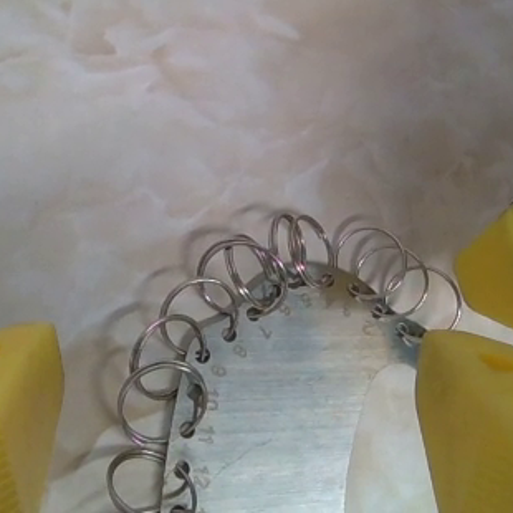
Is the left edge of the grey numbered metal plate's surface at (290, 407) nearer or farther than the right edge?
nearer
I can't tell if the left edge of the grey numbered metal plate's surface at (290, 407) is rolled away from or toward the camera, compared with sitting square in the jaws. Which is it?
toward
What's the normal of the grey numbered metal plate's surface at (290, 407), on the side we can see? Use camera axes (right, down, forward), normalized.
(0.33, -0.25, -0.91)
